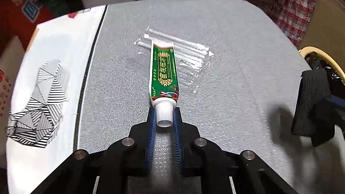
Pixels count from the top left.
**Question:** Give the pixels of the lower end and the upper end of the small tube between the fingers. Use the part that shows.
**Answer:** (166, 127) and (160, 38)

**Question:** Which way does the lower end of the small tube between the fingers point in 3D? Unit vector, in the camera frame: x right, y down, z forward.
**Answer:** x=0.08, y=0.80, z=-0.60

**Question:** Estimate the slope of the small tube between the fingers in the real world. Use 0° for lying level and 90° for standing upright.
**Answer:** 8 deg

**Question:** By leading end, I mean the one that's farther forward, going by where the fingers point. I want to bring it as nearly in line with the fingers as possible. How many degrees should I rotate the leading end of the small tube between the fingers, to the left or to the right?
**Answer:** turn it 3 deg right

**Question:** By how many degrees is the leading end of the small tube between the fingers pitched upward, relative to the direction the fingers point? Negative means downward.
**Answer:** 29

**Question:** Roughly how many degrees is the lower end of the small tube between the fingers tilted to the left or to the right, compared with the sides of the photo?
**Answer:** 4 deg right

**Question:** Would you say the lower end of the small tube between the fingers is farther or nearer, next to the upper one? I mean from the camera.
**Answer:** nearer

